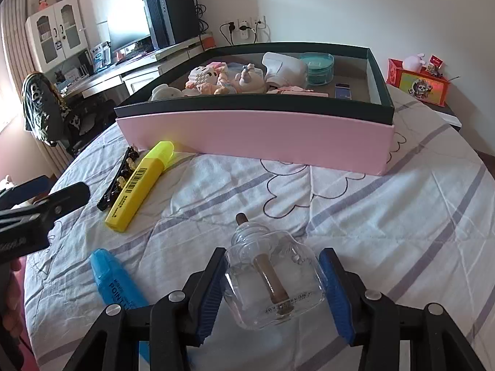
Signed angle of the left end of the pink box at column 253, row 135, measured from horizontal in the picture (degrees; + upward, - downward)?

6

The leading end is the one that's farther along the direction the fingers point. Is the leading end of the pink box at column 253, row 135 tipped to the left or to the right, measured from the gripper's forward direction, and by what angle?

74 degrees to the left.

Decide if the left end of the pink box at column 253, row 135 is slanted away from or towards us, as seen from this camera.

Away from us.

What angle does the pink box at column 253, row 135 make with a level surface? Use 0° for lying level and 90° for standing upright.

2 degrees.

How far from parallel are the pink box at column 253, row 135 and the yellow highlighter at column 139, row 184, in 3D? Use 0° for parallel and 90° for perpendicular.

83 degrees.

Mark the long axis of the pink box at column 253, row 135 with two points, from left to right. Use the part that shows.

column 116, row 129 and column 390, row 157

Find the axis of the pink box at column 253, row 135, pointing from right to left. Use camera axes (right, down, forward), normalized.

x=-0.92, y=-0.17, z=0.35

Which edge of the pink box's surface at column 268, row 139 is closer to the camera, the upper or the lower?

The upper edge.

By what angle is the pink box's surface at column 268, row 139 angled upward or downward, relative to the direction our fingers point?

34 degrees downward.

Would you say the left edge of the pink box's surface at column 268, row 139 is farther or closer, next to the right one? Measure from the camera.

Farther.

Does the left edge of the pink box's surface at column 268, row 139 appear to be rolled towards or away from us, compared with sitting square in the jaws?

Away from us.

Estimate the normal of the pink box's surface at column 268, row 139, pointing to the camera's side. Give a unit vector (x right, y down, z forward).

x=-0.37, y=0.69, z=-0.63

